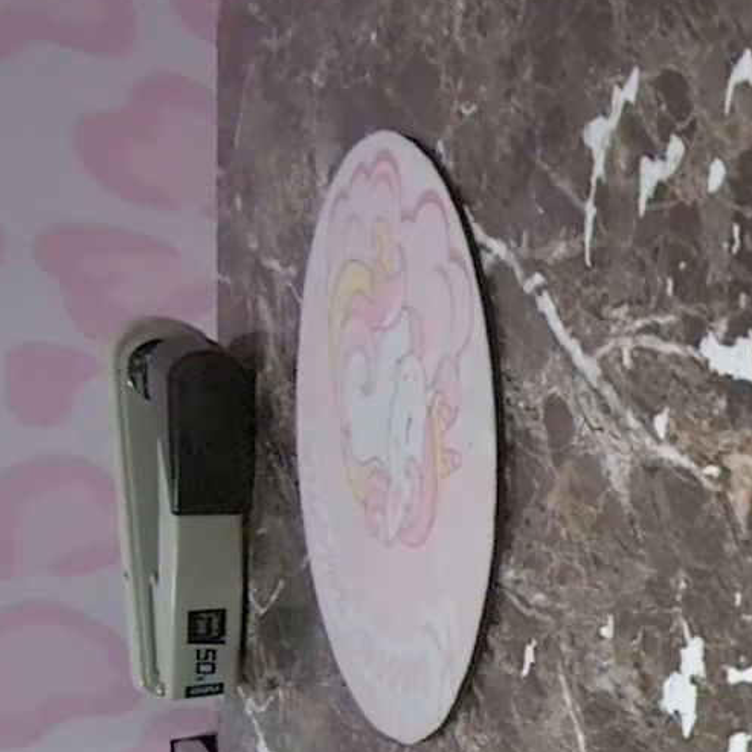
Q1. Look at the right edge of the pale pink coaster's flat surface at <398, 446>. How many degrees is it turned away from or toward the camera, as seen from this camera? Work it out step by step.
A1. Normal (right, down, forward): (-0.96, -0.04, -0.28)
Result: toward the camera by 73°

